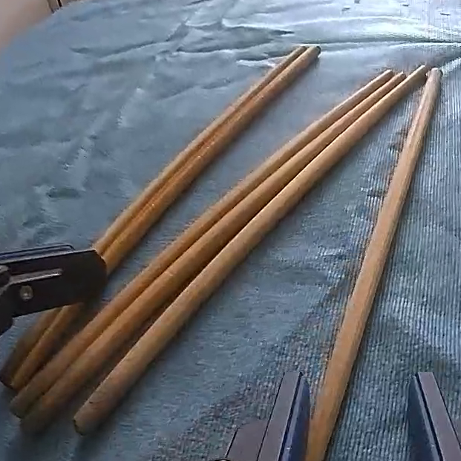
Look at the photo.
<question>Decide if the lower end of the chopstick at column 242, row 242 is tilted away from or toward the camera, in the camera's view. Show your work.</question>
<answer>Ends: lower column 78, row 431; upper column 424, row 68
Axis, upper to lower (right, down, forward): x=-0.65, y=0.65, z=-0.39
Result: toward</answer>
